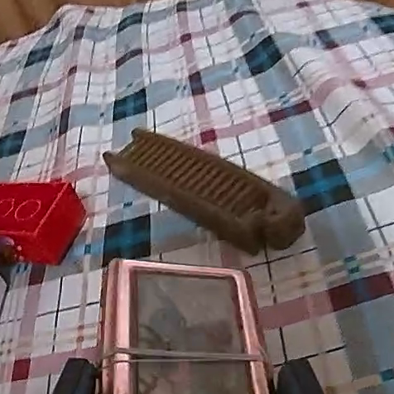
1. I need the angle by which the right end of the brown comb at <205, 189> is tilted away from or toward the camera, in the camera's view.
toward the camera by 44°
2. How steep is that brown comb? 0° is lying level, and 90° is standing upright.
3°
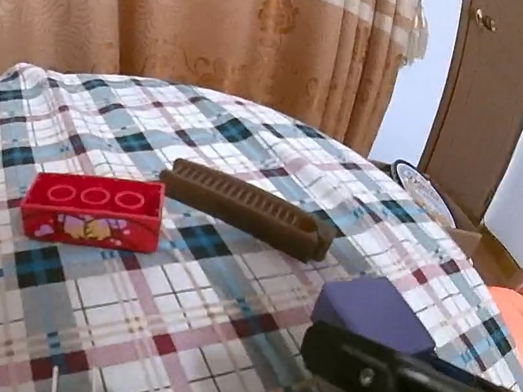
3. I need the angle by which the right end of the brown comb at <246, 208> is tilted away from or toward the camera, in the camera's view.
toward the camera by 12°
